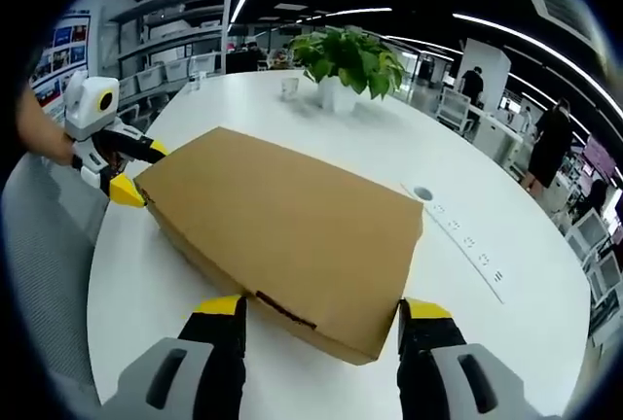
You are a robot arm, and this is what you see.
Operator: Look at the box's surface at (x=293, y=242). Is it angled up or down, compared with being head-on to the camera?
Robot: Up
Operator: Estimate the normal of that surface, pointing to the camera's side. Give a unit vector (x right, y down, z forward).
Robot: [0.07, -0.71, -0.70]
